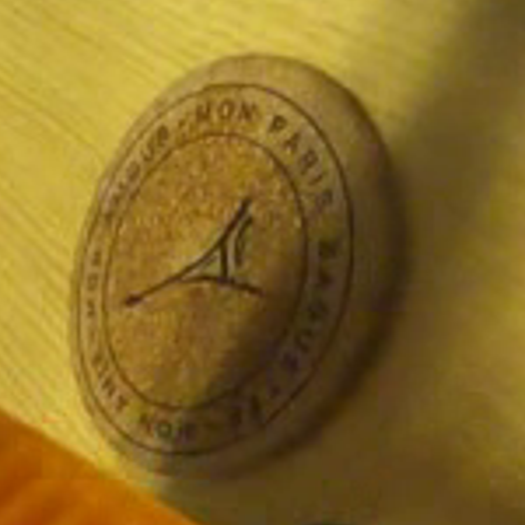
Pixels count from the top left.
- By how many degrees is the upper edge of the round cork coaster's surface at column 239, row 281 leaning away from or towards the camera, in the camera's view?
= Away by 4°
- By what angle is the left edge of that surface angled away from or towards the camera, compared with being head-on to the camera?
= Away by 46°
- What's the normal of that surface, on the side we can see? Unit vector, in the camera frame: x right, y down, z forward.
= [-0.70, -0.05, -0.71]
